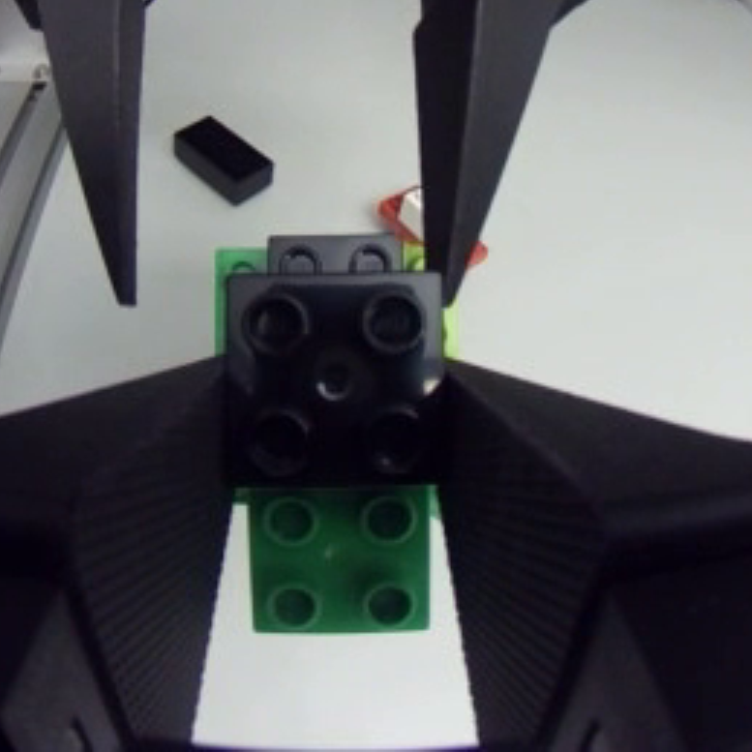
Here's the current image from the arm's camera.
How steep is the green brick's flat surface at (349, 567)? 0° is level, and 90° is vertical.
35°
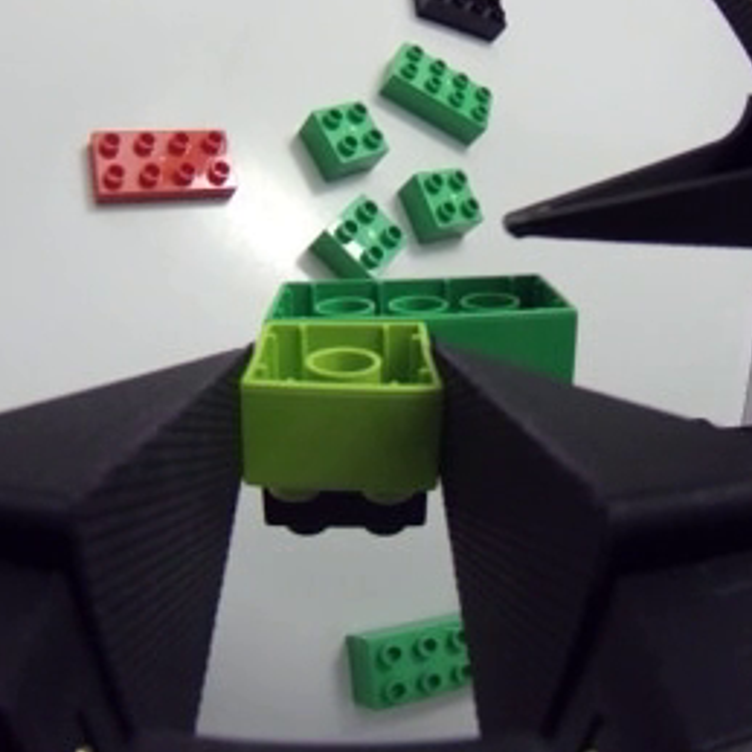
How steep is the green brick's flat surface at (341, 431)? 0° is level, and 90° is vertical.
49°
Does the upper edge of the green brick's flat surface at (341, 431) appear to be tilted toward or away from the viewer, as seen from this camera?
toward the viewer
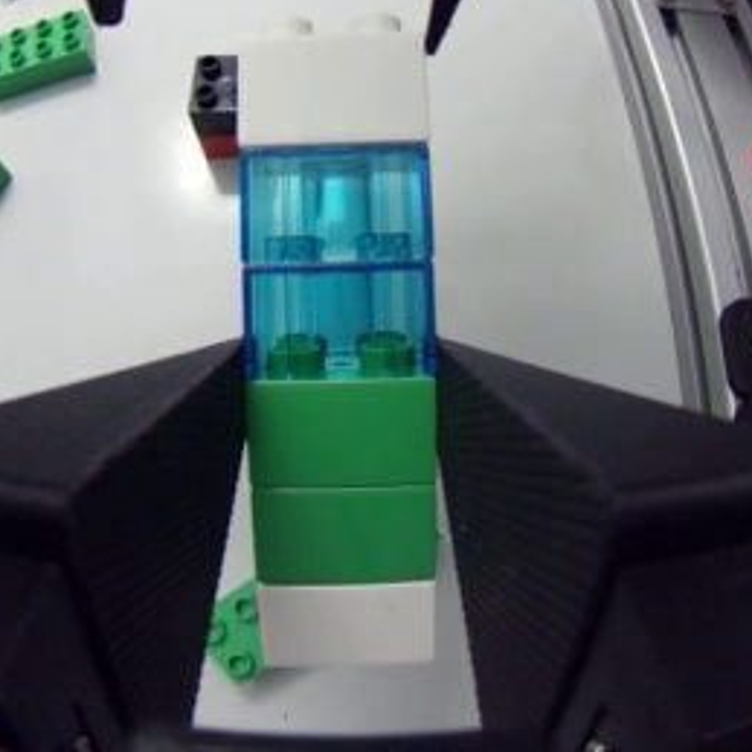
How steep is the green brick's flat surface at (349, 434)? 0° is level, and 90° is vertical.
22°
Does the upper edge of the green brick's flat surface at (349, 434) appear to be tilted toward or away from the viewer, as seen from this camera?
toward the viewer
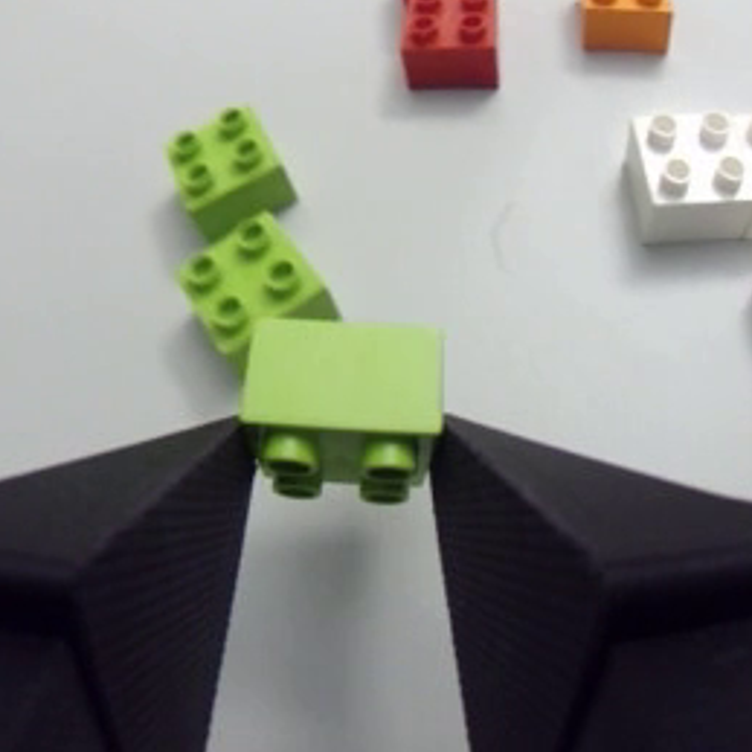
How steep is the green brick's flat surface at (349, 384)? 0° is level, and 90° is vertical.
11°
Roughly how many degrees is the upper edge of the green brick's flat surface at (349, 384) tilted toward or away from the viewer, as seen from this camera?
away from the viewer by 21°
